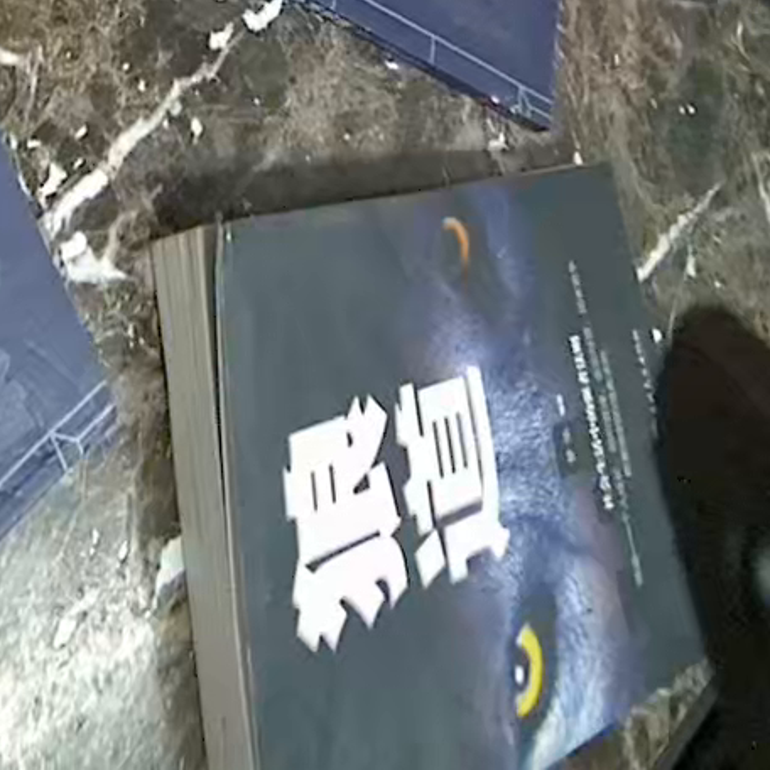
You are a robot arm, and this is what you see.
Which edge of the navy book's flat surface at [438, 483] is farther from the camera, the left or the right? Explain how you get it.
Normal (right, down, forward): (0.75, 0.03, -0.66)
Result: the right edge
